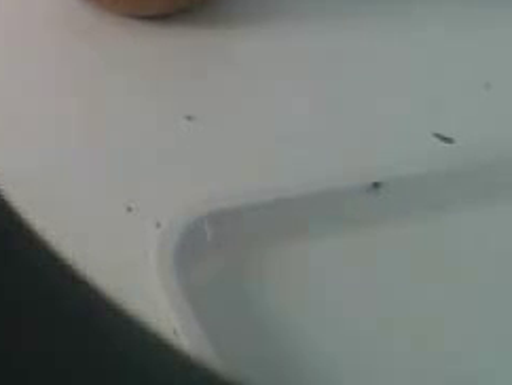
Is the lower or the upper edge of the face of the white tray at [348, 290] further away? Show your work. Normal (right, down, forward): (0.08, -0.68, -0.73)
Result: The upper edge
